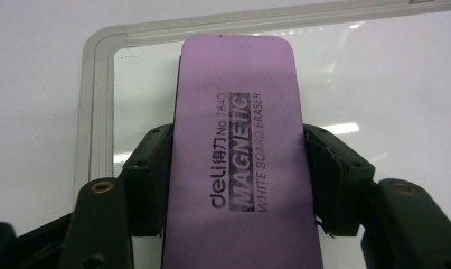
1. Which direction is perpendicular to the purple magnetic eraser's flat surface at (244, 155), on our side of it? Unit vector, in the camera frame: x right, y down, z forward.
x=0.07, y=-0.33, z=-0.94
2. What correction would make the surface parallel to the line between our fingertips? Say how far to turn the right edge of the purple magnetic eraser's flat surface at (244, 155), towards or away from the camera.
turn it 2 degrees towards the camera
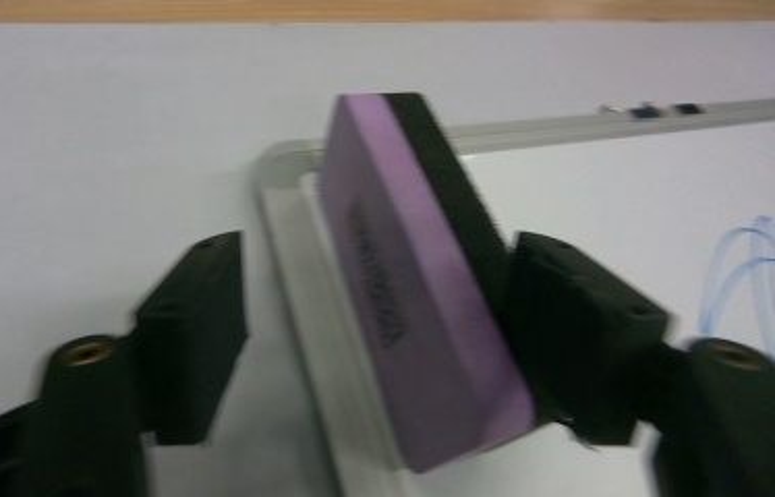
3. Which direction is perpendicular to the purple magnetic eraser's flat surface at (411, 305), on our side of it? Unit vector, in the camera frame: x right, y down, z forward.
x=-0.88, y=0.11, z=-0.47
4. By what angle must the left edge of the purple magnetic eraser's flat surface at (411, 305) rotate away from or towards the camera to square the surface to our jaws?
turn it 68 degrees towards the camera
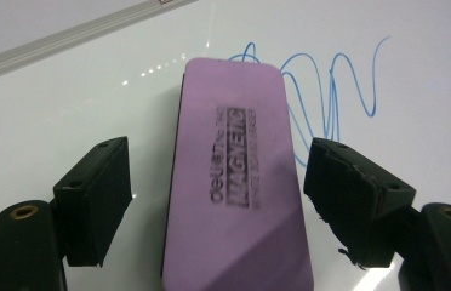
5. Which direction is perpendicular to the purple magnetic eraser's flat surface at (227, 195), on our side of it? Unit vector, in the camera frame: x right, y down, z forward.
x=0.16, y=-0.46, z=-0.87
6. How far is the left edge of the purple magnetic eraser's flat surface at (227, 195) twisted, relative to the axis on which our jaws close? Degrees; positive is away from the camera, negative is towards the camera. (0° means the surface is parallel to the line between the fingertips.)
-3
